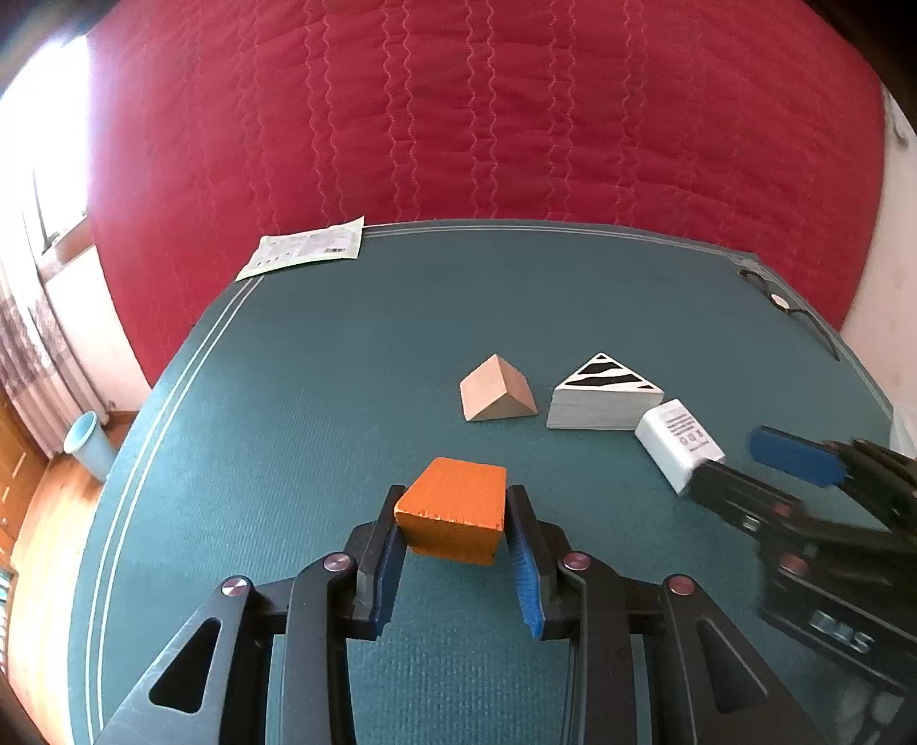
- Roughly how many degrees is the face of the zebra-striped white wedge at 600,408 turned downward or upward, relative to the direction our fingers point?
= 29 degrees downward
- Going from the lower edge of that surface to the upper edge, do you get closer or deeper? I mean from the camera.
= closer
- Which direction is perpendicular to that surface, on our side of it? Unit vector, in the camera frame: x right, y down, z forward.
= x=-0.07, y=0.63, z=-0.77
